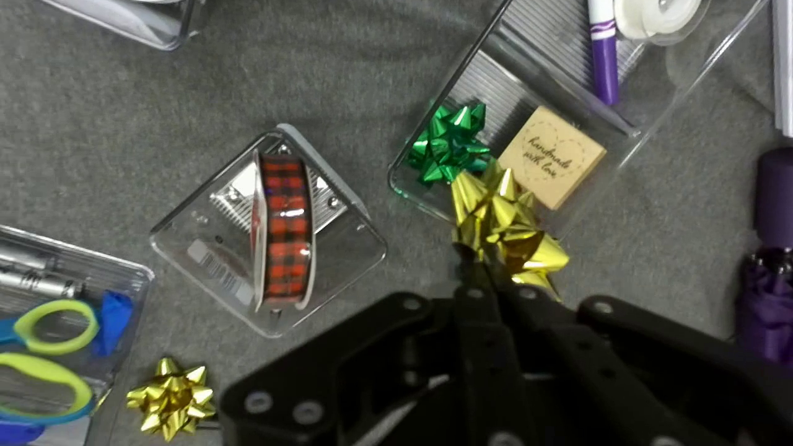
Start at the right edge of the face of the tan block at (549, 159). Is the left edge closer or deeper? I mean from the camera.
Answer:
Deeper
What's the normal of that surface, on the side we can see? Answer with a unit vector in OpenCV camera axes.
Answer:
(-0.46, 0.04, -0.89)
